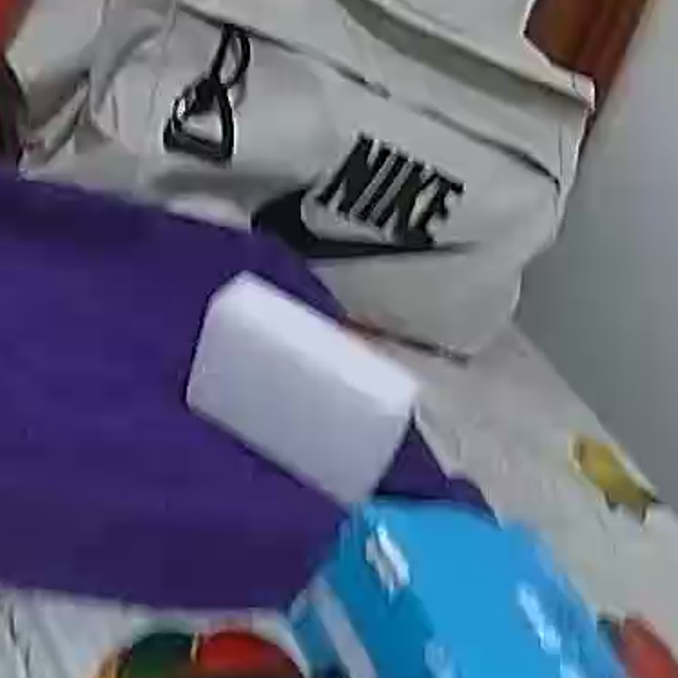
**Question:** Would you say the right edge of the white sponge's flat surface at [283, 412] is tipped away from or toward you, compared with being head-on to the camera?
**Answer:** Toward

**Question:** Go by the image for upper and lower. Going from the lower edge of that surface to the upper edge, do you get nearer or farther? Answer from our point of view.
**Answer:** Nearer

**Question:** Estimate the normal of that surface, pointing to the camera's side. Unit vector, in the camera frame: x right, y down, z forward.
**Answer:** [-0.35, 0.37, -0.86]

